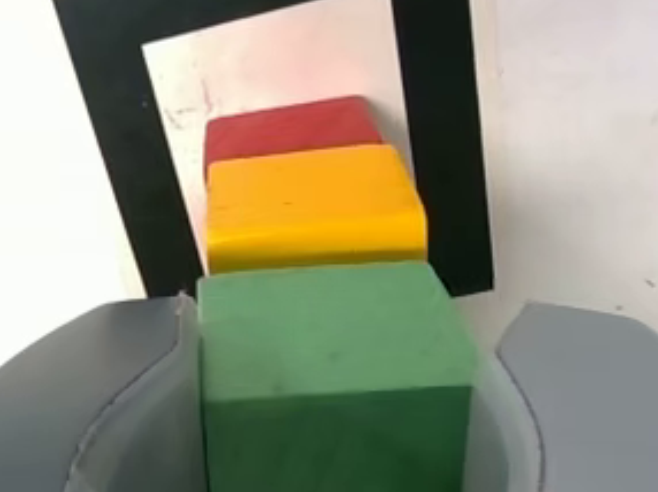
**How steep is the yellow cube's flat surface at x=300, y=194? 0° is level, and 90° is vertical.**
90 deg

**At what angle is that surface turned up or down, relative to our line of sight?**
Up by 69 deg

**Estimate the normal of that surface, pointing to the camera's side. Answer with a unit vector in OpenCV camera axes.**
[-0.06, -0.91, -0.41]

